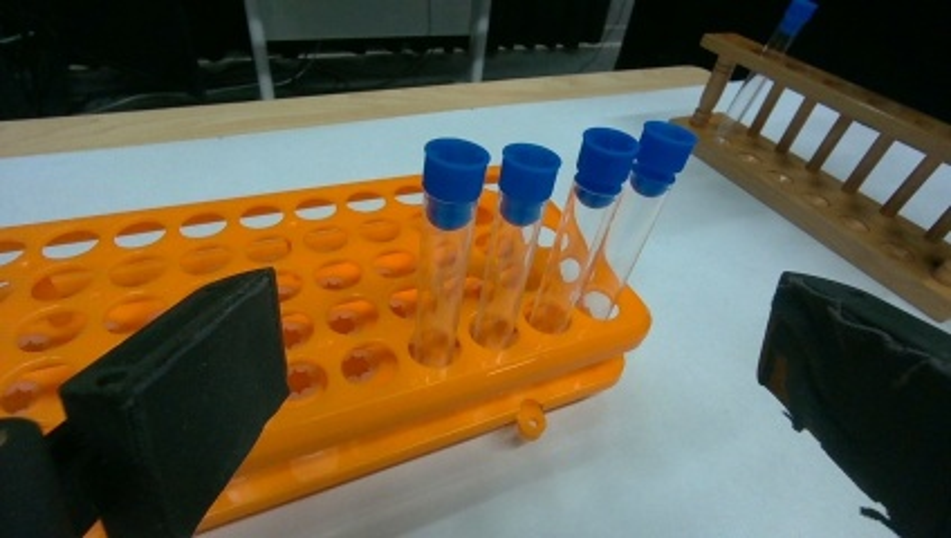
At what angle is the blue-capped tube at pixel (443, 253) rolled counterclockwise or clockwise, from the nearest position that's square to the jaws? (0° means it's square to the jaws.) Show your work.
Ends: lower (432, 366); upper (454, 139)
Axis, upper to lower (right, down, forward): (-0.12, 0.74, 0.66)
Fingers: (0.00, -0.30, 0.95)
Result: 7° clockwise
